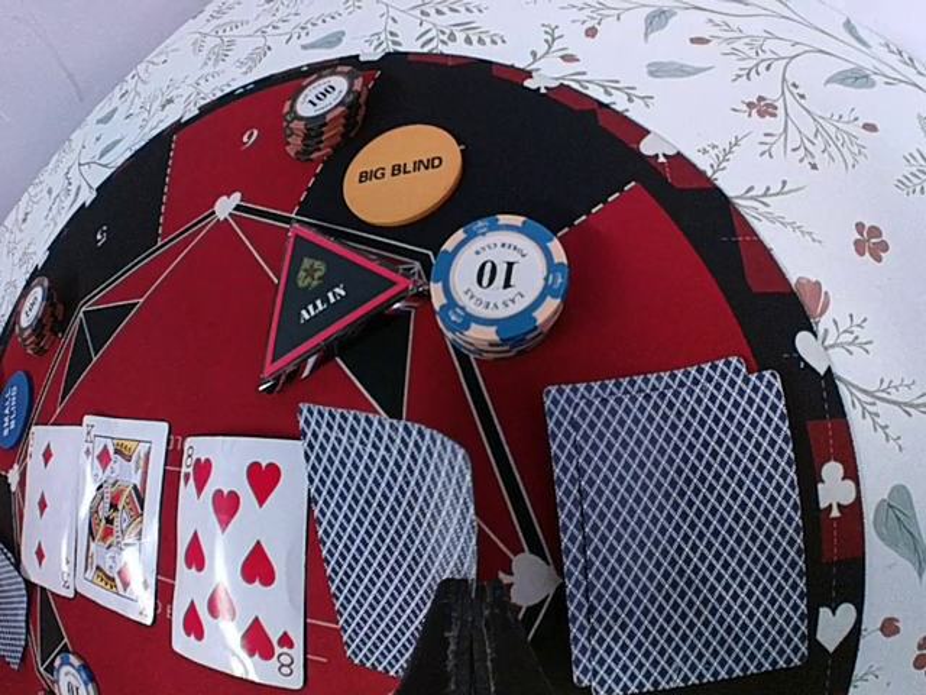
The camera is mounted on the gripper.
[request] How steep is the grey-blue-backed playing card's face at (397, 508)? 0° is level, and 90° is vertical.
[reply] 16°
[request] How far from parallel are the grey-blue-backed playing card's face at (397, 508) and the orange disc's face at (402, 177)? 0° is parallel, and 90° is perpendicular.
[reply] 17°
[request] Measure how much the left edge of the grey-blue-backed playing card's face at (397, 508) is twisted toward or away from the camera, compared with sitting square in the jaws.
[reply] 3° toward
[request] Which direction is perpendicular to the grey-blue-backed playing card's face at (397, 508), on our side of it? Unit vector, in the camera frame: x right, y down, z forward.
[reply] (0.04, -0.38, -0.92)
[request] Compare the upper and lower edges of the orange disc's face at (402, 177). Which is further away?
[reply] upper
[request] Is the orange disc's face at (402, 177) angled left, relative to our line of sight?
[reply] yep
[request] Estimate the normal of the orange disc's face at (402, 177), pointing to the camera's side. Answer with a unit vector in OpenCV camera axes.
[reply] (-0.24, -0.30, -0.92)
